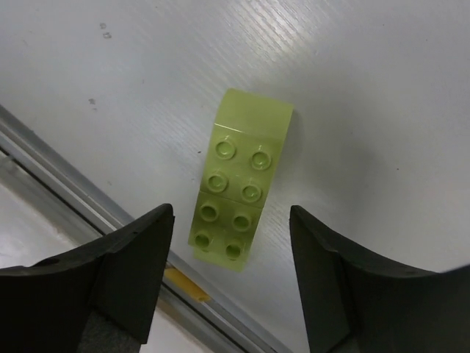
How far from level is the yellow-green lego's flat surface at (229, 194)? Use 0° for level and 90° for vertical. 5°
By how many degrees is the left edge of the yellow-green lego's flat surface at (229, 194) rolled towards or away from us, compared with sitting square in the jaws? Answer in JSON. {"direction": "away", "degrees": 4}
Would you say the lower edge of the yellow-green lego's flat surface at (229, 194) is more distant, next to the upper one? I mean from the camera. yes
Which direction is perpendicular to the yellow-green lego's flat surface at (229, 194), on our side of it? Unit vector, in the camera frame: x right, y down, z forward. [-0.10, 0.32, -0.94]
